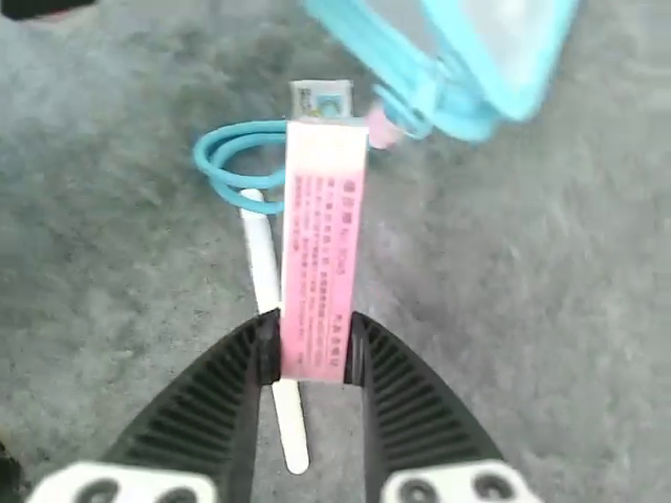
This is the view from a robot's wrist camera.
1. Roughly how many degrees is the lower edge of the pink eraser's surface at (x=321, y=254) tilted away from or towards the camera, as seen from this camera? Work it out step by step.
Normal (right, down, forward): (-0.01, 0.31, -0.95)
Result: 18 degrees away
